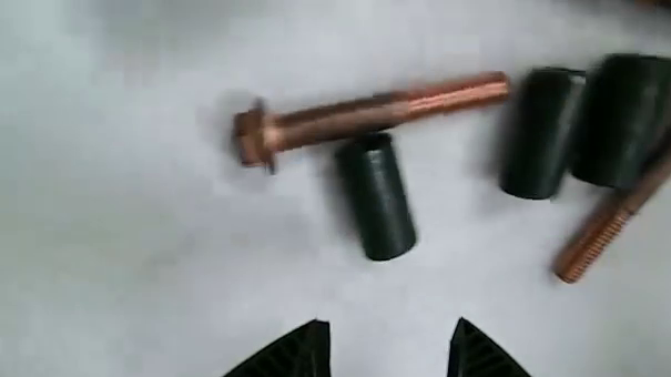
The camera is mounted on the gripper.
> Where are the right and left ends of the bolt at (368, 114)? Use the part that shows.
(509, 82) and (234, 144)
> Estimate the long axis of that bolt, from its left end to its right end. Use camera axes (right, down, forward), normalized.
[0.98, -0.22, 0.00]
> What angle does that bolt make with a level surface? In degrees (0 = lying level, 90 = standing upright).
5°
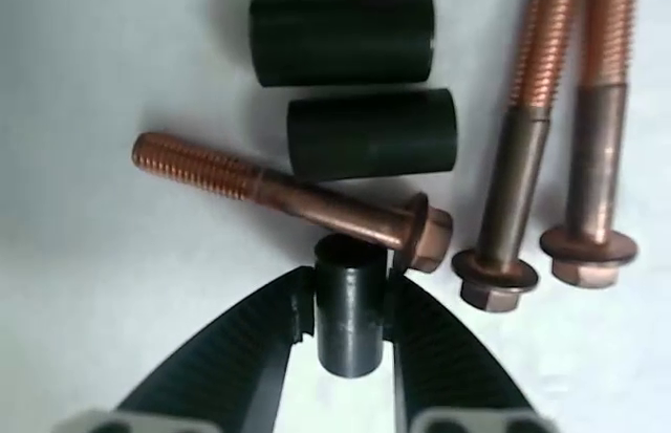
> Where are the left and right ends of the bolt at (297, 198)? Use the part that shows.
(134, 146) and (448, 245)
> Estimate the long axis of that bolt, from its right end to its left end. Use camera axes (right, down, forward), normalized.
[-0.95, -0.30, 0.03]
